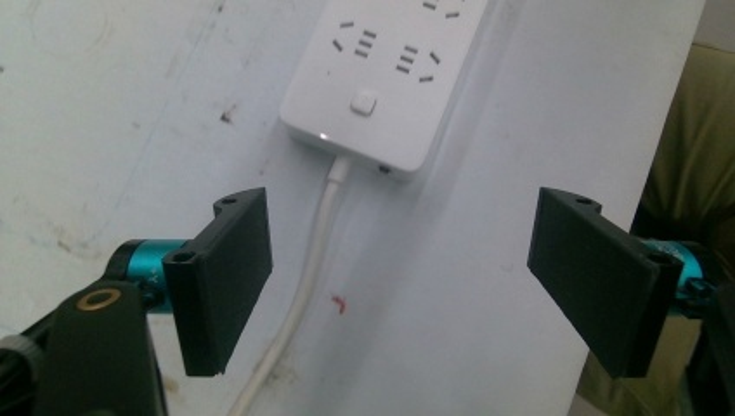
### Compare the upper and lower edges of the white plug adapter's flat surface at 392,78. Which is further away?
Upper.

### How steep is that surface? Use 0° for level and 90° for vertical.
1°.

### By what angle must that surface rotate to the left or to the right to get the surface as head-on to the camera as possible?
Turn it left by 4°.

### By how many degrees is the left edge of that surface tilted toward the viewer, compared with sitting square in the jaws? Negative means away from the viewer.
0

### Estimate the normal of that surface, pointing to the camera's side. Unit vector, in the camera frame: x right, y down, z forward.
(0.00, -0.12, -0.99)

